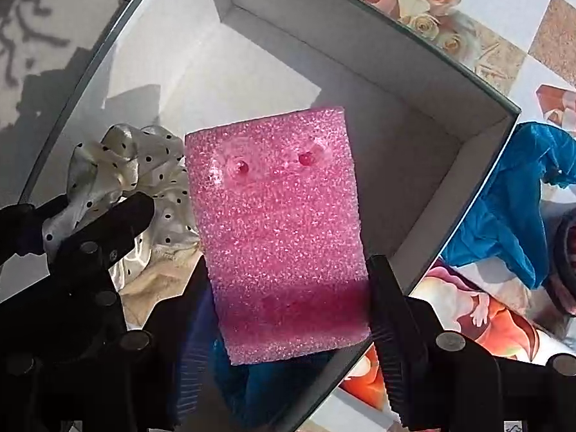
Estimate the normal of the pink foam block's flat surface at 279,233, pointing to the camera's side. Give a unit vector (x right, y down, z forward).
x=0.06, y=0.19, z=-0.98
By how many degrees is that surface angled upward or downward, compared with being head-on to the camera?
13 deg down
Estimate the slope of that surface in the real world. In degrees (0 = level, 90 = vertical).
16 deg
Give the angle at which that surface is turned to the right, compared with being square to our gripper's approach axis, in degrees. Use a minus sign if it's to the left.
5
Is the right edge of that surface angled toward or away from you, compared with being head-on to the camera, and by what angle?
3 deg away
